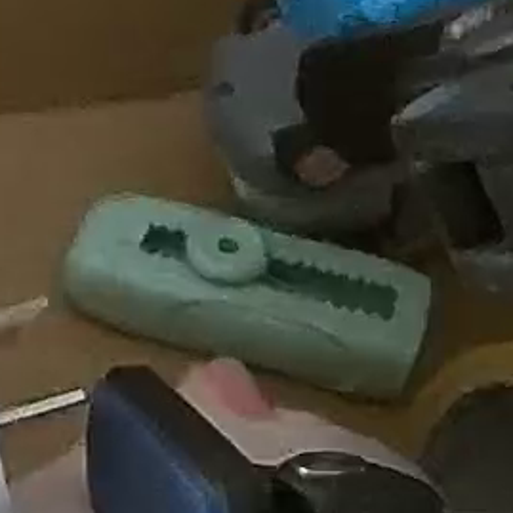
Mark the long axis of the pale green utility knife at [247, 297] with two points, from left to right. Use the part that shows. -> [66, 245] and [428, 348]
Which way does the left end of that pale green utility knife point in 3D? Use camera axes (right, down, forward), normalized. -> (-0.96, -0.27, 0.05)
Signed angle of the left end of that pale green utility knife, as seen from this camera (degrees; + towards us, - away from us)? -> -3
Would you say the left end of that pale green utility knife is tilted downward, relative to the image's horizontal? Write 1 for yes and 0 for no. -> 0
